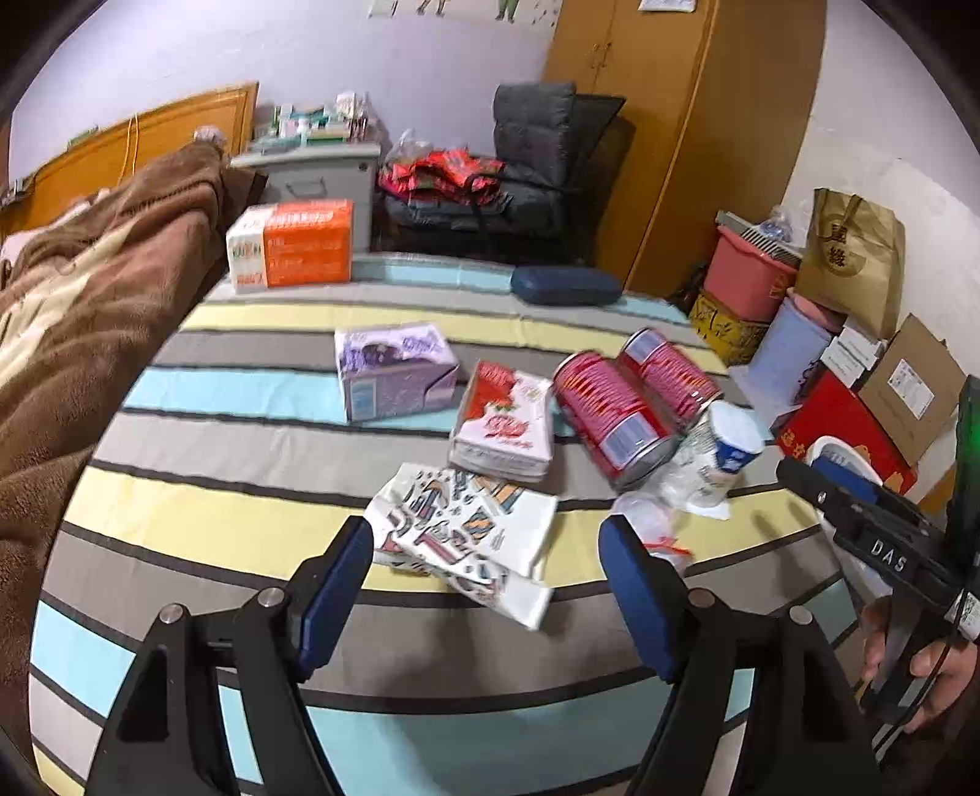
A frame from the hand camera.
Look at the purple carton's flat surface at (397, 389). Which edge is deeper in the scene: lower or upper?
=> The lower edge.
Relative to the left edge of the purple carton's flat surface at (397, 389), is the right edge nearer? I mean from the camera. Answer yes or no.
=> No.
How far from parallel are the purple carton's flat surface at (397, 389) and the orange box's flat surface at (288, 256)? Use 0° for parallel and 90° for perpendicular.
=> 10°.
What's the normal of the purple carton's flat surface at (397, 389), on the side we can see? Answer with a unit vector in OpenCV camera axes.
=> [0.42, 0.61, -0.67]
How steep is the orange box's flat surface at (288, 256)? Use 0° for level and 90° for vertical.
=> 90°.
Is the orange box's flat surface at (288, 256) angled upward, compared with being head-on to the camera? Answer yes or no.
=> No.
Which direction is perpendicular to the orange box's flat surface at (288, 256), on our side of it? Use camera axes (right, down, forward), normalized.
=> [0.27, 0.68, -0.68]
